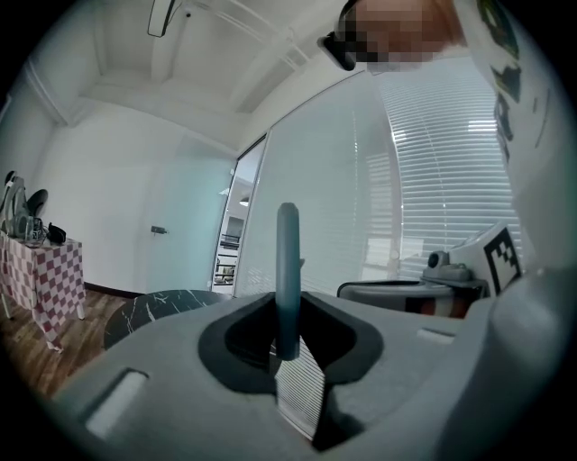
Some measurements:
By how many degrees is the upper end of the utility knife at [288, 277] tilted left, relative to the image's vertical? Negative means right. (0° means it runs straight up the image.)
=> 0
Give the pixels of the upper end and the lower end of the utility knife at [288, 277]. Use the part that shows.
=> [288, 203] and [287, 360]
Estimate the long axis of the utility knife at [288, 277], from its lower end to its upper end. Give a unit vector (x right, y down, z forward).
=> (0.00, -0.97, 0.25)
